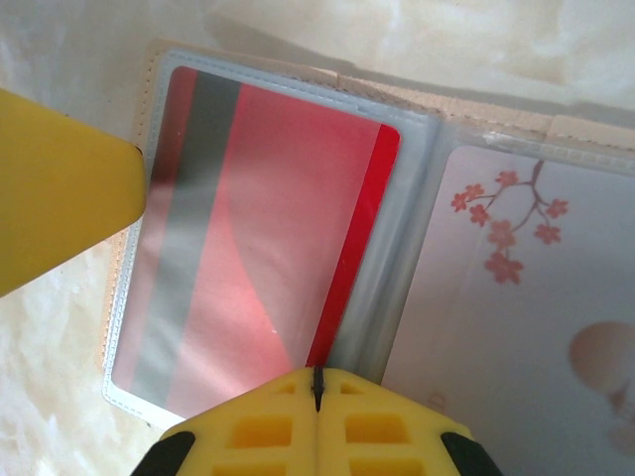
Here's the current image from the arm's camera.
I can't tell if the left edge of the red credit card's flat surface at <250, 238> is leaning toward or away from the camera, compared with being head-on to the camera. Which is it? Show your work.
Normal (right, down, forward): [-0.38, 0.09, -0.92]
Result: Away

